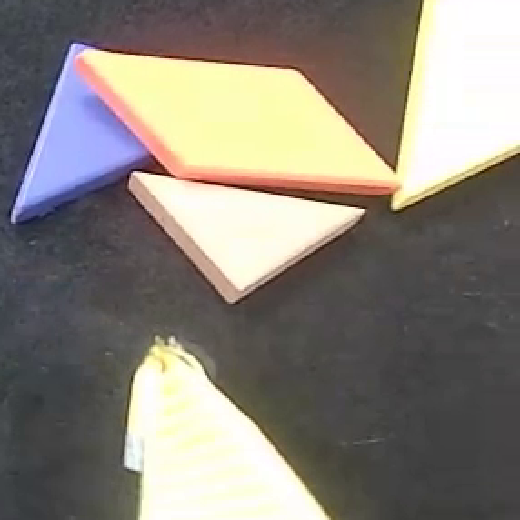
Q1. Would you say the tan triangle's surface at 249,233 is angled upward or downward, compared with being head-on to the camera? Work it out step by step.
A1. Normal (right, down, forward): (0.29, -0.36, -0.89)
Result: Up.

